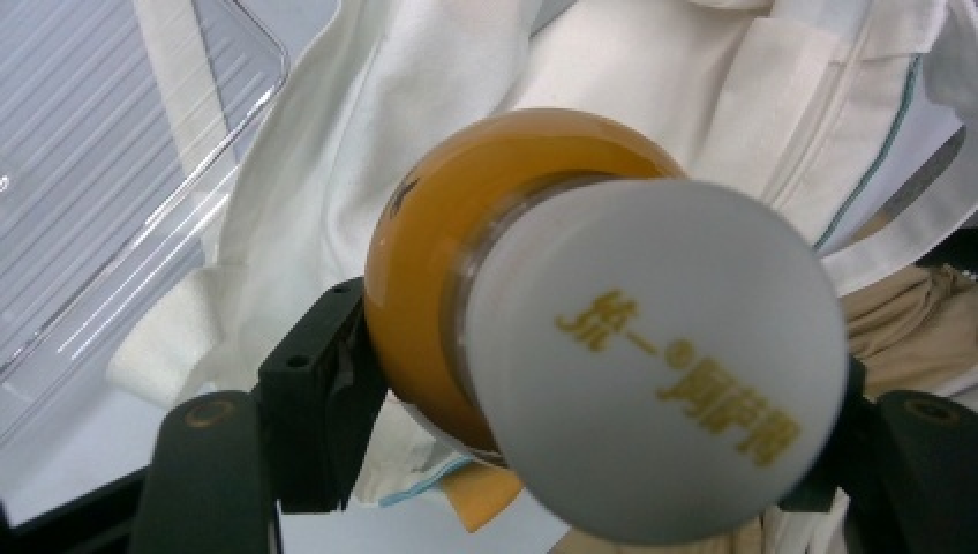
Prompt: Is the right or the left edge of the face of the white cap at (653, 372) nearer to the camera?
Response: Left

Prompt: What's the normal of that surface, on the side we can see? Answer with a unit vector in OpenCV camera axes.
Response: (0.07, 0.03, -1.00)

